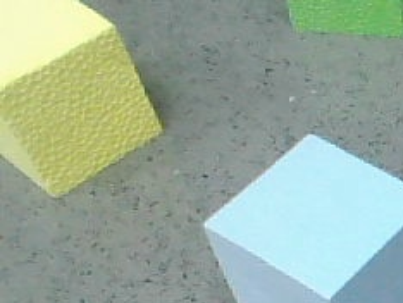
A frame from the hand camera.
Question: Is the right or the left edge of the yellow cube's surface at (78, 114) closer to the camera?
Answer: the left edge

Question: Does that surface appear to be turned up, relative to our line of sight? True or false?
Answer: false

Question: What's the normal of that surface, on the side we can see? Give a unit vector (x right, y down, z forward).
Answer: (0.57, 0.43, -0.70)

